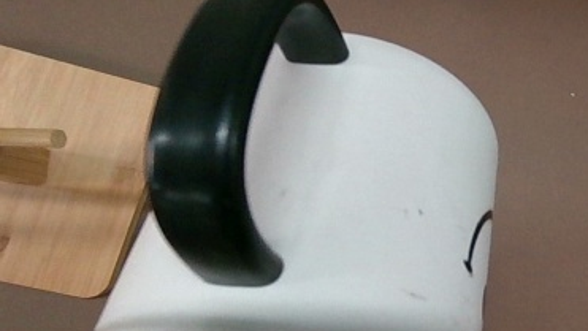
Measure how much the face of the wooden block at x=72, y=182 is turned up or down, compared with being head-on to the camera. 7 degrees up.
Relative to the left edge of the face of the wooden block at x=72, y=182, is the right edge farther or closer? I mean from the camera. Closer.
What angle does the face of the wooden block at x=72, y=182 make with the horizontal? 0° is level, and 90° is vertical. 1 degree.
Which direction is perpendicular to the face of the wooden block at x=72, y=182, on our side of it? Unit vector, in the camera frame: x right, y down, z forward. (-0.14, -0.13, -0.98)
